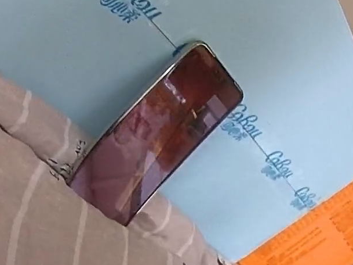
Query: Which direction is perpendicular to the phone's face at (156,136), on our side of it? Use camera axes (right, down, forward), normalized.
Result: x=0.44, y=0.33, z=-0.83
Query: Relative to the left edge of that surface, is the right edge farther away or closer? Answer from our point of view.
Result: Farther away
